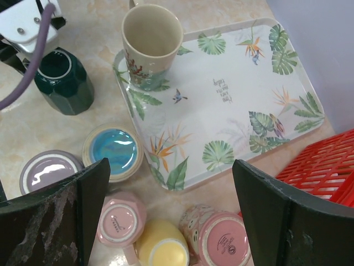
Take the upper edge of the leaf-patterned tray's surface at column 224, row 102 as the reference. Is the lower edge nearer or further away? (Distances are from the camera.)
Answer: nearer
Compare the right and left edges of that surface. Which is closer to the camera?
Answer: the left edge
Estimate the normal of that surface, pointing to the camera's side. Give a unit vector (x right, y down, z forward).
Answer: x=0.23, y=-0.22, z=-0.95
